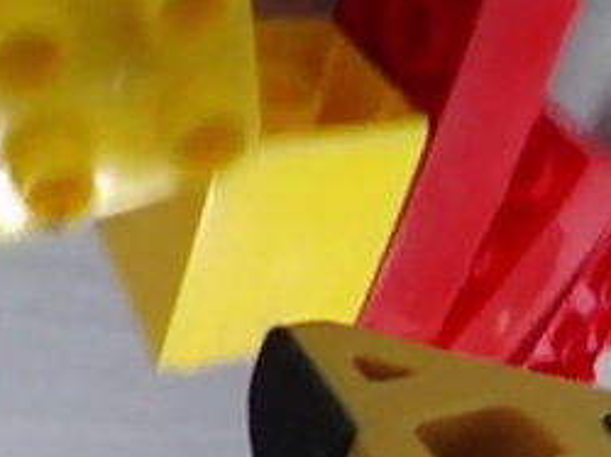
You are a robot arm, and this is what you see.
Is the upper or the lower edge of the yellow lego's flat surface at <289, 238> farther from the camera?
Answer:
the lower edge
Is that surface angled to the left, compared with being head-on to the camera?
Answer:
no
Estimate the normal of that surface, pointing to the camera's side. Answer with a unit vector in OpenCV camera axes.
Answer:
[0.45, 0.62, -0.64]
